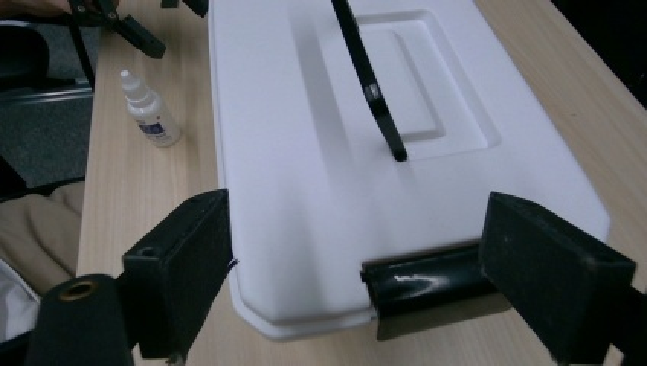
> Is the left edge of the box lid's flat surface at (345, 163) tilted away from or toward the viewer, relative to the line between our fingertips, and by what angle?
Toward by 3°
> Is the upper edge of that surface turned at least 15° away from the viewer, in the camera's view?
Yes
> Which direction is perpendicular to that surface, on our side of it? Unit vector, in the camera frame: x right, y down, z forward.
x=0.06, y=-0.46, z=-0.88
